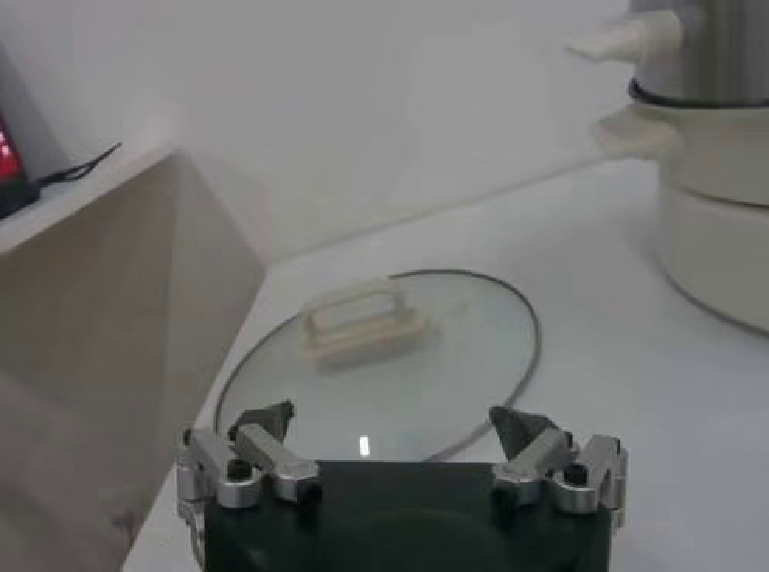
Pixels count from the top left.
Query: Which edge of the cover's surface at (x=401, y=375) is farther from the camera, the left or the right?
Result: the left edge
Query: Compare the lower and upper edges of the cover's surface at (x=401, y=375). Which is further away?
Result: the upper edge
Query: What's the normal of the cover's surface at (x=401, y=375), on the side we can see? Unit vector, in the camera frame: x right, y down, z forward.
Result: [-0.32, -0.82, -0.47]
